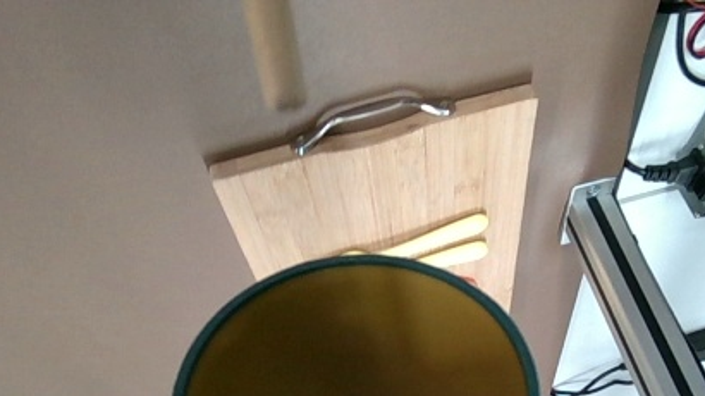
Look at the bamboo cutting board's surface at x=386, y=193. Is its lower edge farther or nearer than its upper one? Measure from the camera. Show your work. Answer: Normal (right, down, forward): [0.22, 0.70, -0.68]
Result: Farther
